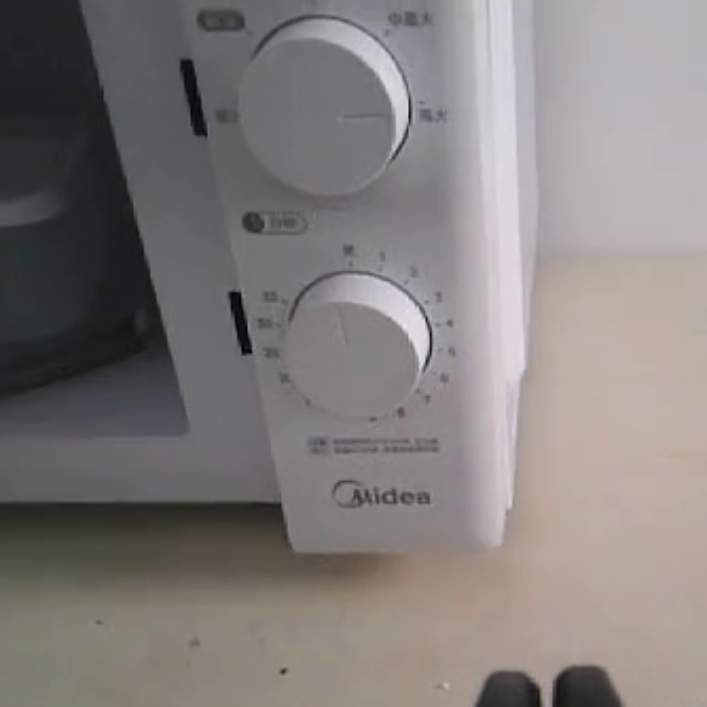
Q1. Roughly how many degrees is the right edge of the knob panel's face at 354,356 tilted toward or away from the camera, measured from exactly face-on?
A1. 15 deg toward

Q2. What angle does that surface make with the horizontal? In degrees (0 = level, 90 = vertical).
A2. 87 deg

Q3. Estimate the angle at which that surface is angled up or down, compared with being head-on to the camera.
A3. 32 deg down

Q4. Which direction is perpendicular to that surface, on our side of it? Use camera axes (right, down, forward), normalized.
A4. x=-0.23, y=0.52, z=-0.82

